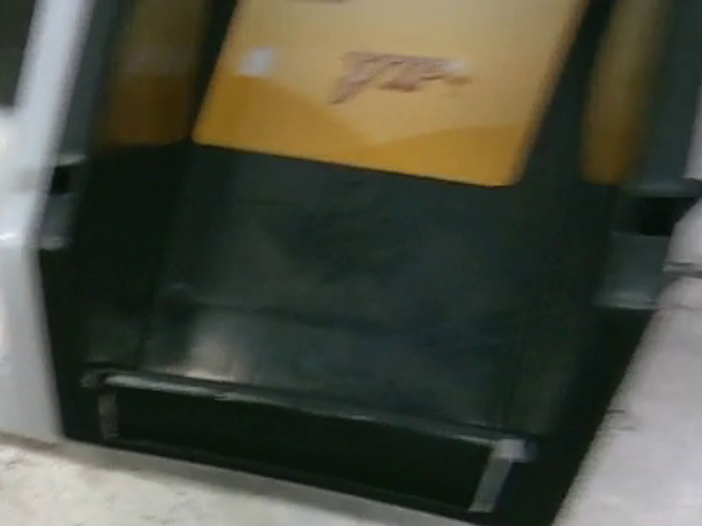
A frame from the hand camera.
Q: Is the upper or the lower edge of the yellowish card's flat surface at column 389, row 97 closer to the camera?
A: The lower edge
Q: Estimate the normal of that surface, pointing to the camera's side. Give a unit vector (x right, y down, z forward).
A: x=-0.02, y=-0.32, z=-0.95
